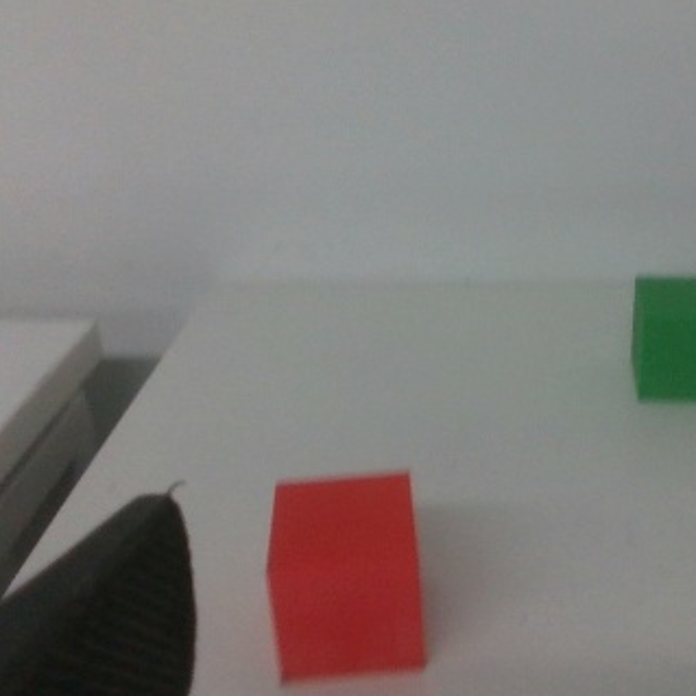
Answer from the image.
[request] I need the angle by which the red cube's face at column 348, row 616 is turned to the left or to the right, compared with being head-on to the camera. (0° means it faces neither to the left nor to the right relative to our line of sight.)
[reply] 3° to the right
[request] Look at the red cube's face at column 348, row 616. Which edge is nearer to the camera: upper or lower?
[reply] The upper edge
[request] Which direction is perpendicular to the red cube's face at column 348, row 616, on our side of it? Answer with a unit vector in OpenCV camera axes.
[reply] [0.03, 0.49, -0.87]
